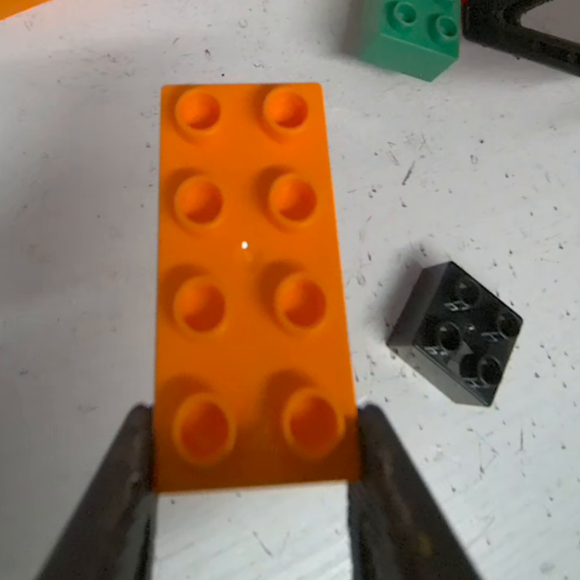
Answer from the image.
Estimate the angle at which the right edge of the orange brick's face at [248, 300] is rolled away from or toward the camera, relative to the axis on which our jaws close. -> 4° away from the camera.
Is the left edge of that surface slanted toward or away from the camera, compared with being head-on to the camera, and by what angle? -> 4° toward the camera.
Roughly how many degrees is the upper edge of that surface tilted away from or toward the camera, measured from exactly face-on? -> 8° away from the camera.
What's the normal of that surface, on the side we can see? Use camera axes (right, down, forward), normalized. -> x=0.13, y=-0.15, z=-0.98
